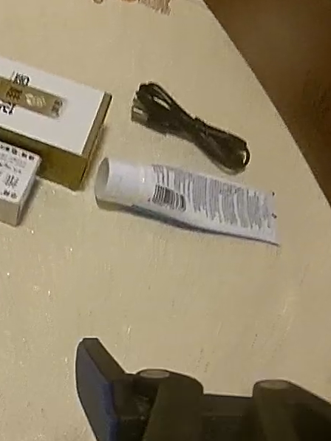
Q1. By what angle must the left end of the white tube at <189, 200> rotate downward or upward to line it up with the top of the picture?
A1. turn it 14 degrees down

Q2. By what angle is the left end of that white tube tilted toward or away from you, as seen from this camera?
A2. 32 degrees toward

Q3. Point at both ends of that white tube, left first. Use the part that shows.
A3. <94, 178> and <282, 225>

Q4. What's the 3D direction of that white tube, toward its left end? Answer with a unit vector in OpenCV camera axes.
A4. [-0.85, -0.19, -0.48]

